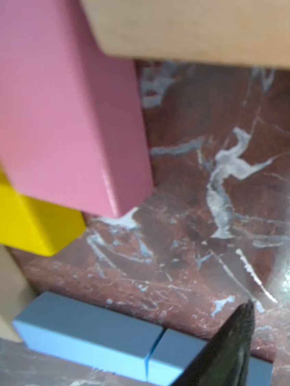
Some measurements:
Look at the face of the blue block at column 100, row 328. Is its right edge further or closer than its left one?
Closer.
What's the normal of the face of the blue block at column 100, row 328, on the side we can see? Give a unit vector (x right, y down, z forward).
(-0.25, -0.63, -0.74)
